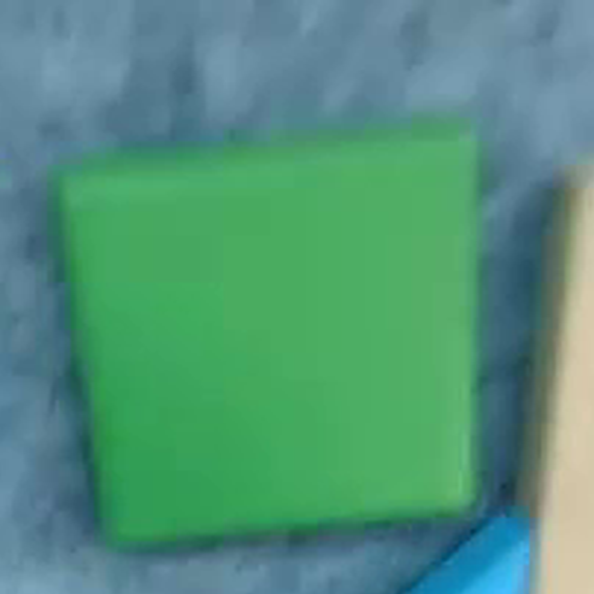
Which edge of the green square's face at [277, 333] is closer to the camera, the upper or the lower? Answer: upper
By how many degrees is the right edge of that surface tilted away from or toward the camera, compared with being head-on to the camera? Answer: 8° away
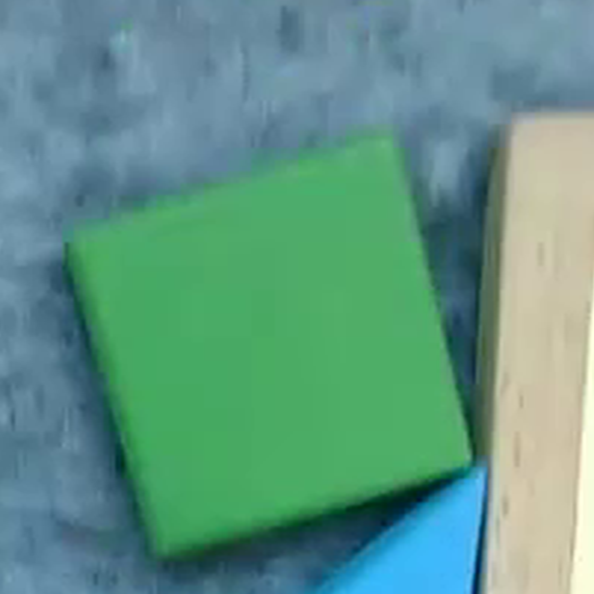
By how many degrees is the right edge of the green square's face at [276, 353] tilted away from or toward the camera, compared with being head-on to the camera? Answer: 6° away
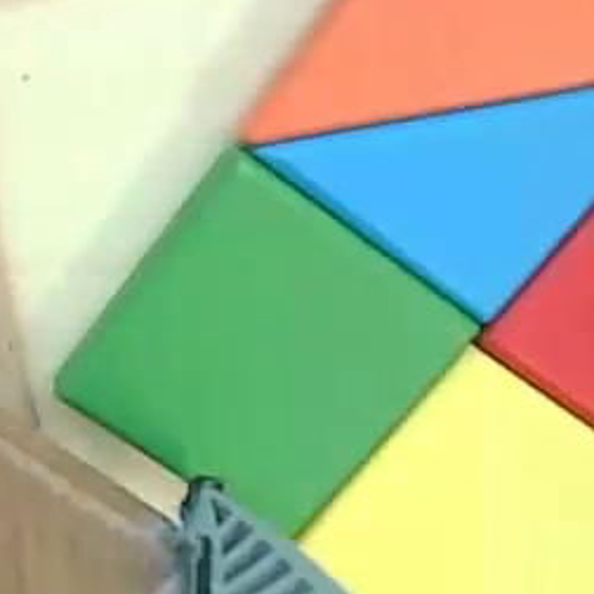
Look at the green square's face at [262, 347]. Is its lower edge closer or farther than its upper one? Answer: farther
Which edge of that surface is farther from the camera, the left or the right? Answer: right
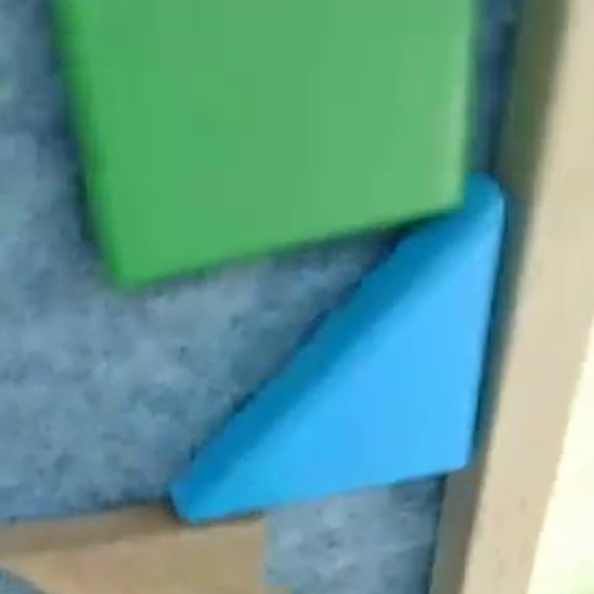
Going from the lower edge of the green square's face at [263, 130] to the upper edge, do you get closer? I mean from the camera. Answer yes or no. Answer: yes
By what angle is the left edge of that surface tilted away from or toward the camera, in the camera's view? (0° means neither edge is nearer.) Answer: 18° toward
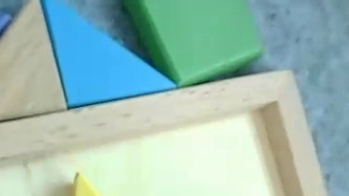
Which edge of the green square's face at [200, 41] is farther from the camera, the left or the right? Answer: right
